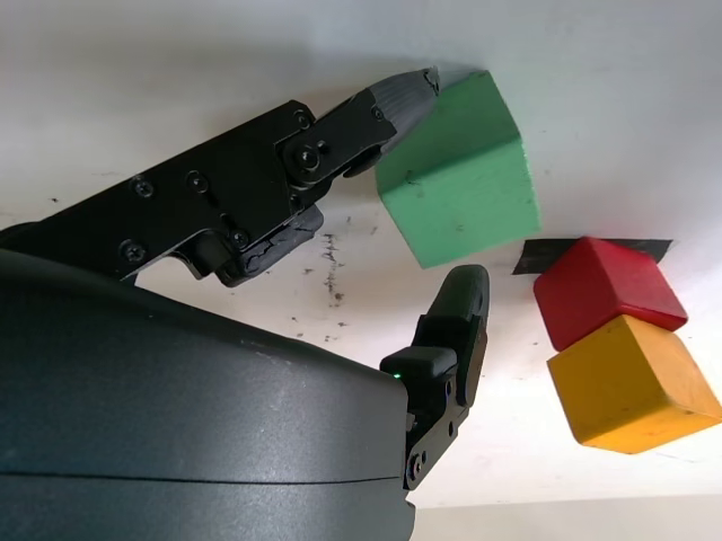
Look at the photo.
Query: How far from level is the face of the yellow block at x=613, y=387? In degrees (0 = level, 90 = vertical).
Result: 88°.
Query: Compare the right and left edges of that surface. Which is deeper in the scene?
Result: Left.
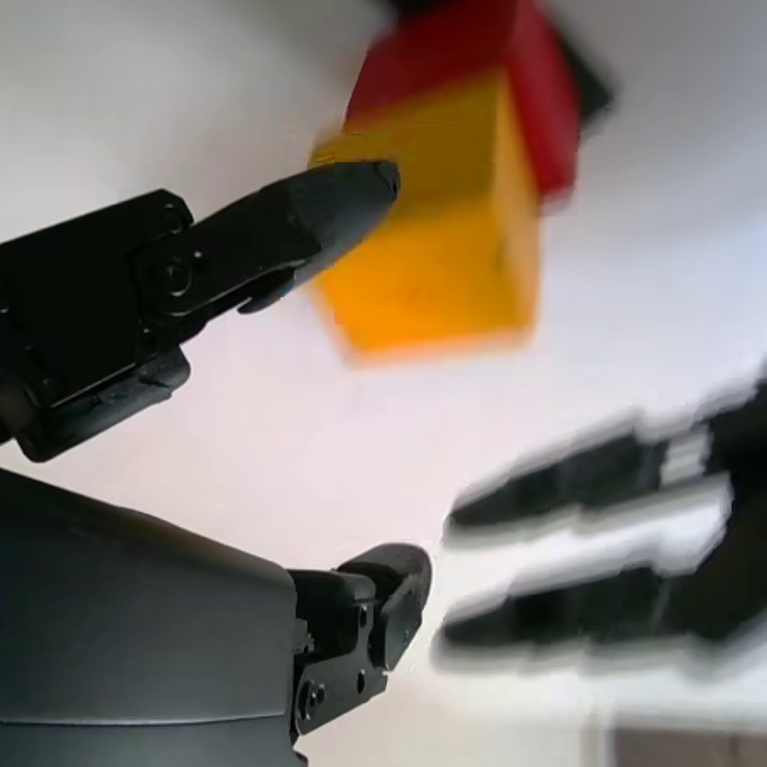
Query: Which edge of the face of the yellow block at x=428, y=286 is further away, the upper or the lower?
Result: Lower.
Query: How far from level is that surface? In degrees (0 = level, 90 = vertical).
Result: 0°.
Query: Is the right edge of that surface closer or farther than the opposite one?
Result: Closer.
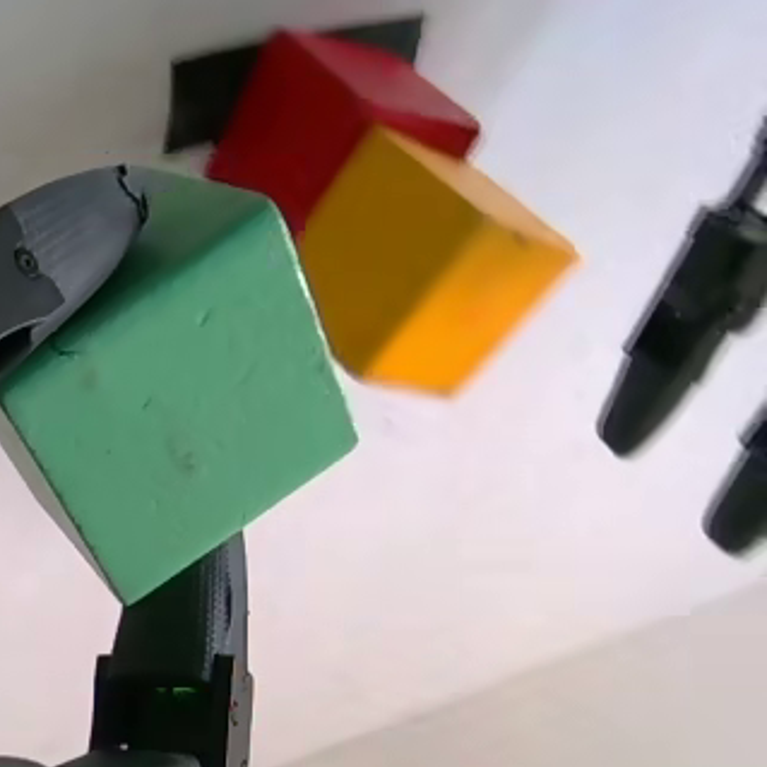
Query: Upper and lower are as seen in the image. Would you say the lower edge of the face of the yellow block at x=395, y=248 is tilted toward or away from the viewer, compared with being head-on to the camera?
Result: Toward.
